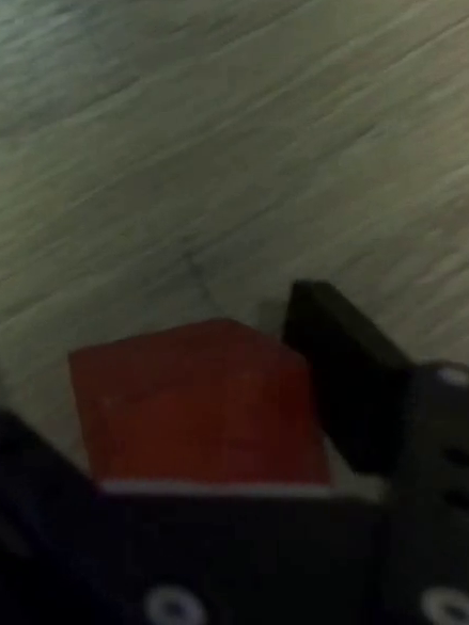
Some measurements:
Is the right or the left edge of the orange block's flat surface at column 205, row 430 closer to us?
the left edge

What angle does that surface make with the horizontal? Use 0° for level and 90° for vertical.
22 degrees

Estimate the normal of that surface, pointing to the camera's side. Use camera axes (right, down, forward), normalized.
x=0.27, y=-0.23, z=-0.93

